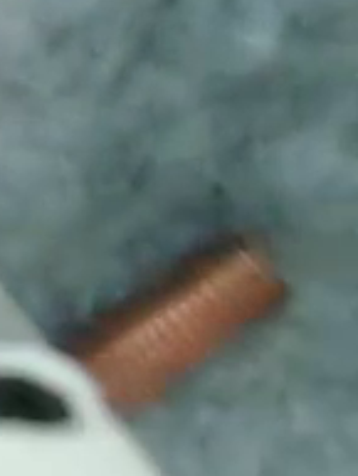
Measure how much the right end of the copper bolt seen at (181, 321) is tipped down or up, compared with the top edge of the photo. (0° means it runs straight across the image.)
37 degrees up
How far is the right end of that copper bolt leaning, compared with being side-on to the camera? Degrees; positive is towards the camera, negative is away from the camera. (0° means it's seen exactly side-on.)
2
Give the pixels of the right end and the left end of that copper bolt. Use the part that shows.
(267, 255) and (96, 385)
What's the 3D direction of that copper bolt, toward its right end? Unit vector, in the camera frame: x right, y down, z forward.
(0.76, -0.65, 0.01)
